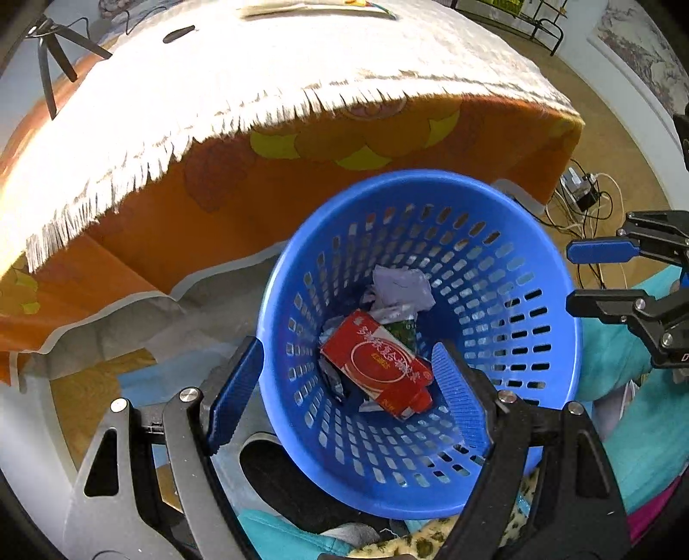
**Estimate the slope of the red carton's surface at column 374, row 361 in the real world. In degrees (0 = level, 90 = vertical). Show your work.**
Normal (right, down, forward): [-0.08, -0.26, -0.96]
Up: [0.12, -0.25, -0.96]
Result: 11 degrees

